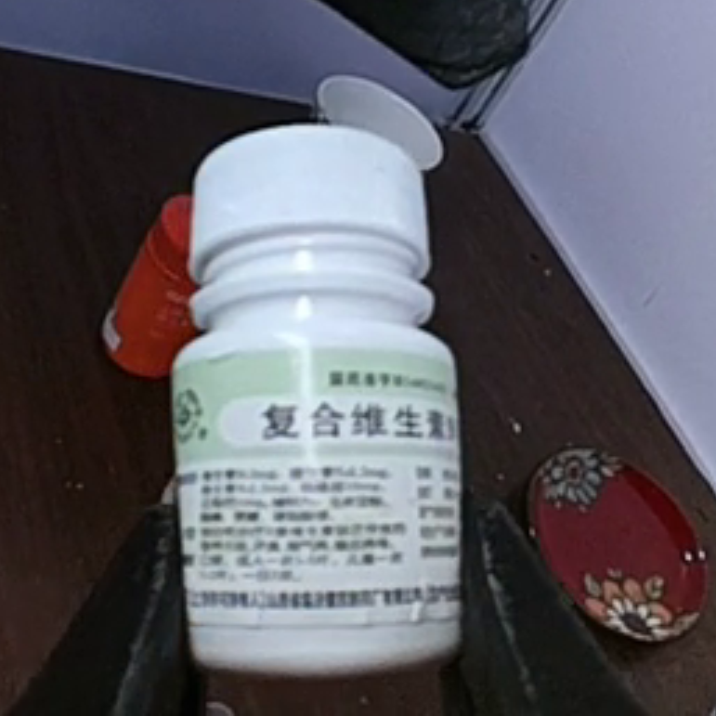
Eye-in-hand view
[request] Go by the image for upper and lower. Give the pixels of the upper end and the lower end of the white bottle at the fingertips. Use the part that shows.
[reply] (311, 126) and (320, 676)
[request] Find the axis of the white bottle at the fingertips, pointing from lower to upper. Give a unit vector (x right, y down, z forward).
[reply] [-0.03, -0.96, 0.26]
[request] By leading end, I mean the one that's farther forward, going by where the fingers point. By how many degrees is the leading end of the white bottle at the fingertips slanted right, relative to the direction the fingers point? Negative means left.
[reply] 0
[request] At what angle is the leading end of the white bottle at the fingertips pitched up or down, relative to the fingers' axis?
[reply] 32° up.
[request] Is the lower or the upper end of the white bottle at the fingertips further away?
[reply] Upper.
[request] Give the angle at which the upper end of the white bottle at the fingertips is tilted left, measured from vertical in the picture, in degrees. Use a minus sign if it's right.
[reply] 1
